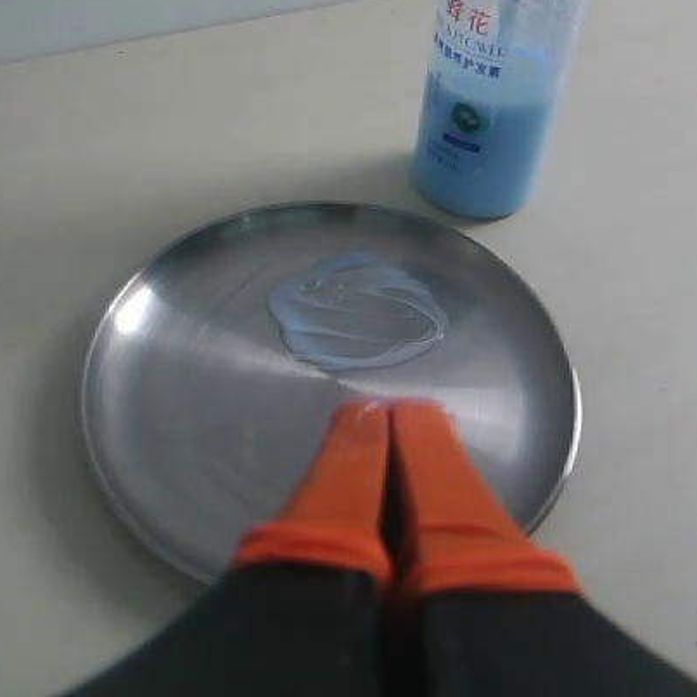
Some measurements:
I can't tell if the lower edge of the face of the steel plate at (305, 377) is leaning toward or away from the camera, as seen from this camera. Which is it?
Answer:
toward
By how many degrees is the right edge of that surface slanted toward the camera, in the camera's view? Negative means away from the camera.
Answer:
-2
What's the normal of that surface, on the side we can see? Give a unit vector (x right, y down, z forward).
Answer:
[0.07, -0.62, -0.78]
